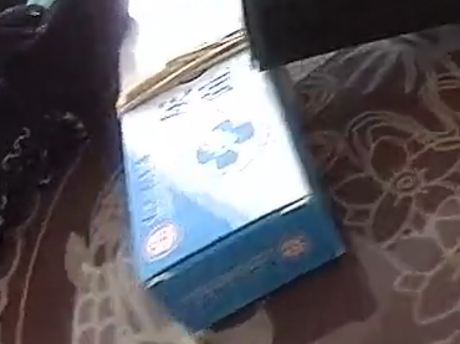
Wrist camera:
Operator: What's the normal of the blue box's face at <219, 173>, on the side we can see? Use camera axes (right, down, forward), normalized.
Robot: [-0.44, -0.64, -0.63]
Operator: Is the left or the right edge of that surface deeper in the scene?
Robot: Left
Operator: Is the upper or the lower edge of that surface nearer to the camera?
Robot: Lower
